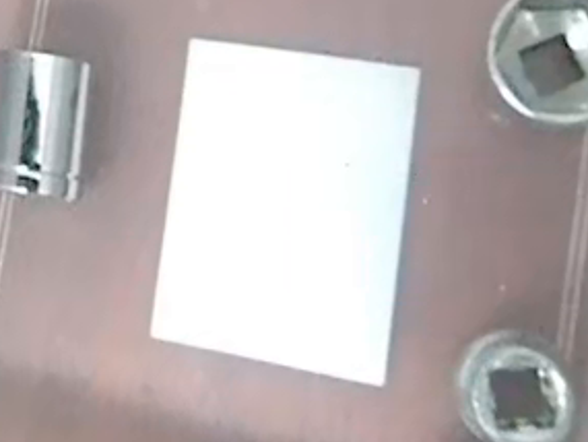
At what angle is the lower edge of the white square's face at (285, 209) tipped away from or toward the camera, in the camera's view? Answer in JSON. {"direction": "toward", "degrees": 2}
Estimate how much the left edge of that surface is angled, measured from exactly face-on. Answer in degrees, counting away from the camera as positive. 5
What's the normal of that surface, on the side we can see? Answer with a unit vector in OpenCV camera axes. x=-0.08, y=-0.03, z=-1.00
